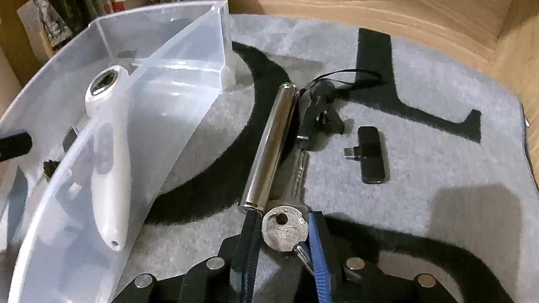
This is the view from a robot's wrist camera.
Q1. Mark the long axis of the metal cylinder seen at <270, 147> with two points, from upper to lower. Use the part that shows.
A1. <291, 83> and <250, 212>

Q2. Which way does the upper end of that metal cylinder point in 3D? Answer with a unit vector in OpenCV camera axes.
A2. (0.26, -0.80, 0.54)

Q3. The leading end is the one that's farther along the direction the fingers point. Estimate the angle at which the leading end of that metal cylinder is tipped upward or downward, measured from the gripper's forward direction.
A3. up by 43°

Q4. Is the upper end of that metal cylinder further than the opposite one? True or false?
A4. true

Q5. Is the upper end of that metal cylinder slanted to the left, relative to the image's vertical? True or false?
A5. false

